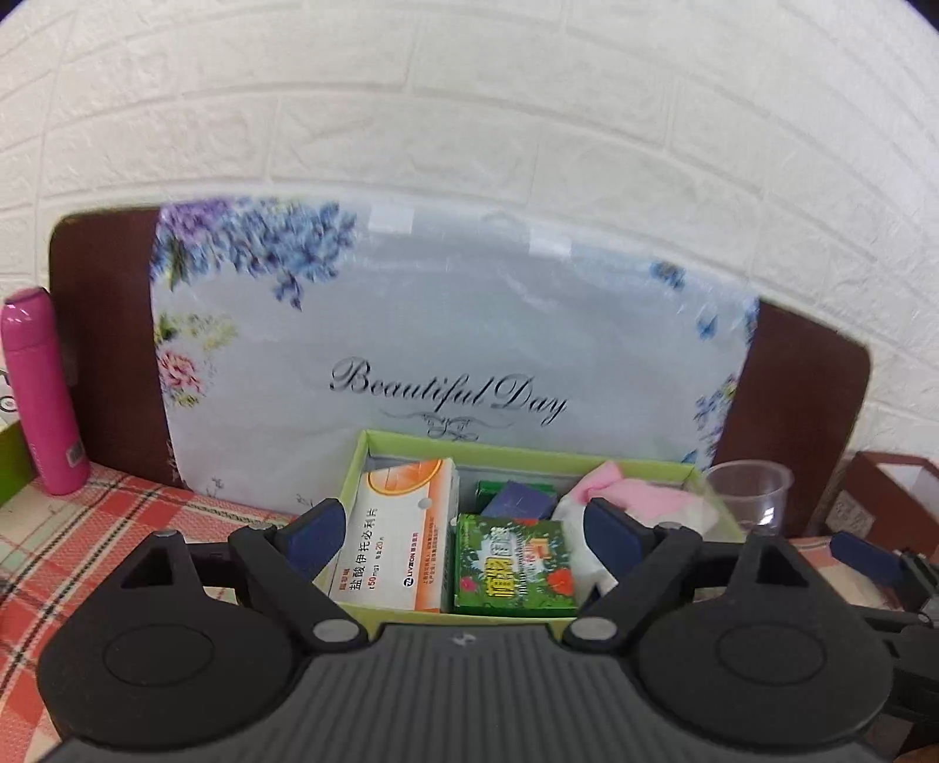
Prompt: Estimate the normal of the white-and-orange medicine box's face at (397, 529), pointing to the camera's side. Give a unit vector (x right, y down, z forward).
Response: x=-0.25, y=-0.82, z=-0.52

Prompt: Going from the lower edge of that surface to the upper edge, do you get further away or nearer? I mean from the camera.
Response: further away

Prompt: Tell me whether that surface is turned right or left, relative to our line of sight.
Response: left

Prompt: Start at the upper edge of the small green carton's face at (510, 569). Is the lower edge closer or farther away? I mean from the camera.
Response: closer

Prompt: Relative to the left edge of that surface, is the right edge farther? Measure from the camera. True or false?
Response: true

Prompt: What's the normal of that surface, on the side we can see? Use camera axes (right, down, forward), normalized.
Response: x=0.13, y=-0.84, z=-0.53

